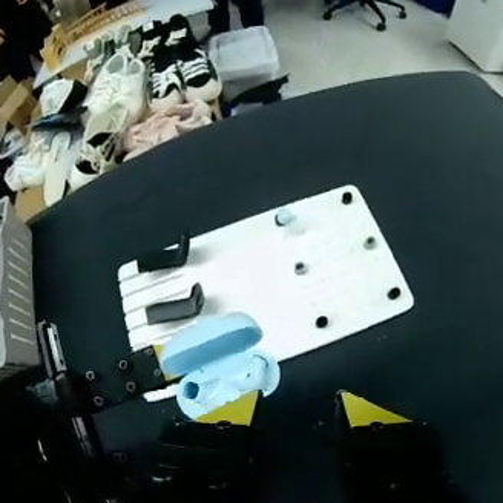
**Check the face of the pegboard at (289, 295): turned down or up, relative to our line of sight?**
Up

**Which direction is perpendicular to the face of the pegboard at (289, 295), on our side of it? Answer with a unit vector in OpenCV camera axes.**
x=-0.15, y=-0.39, z=-0.91

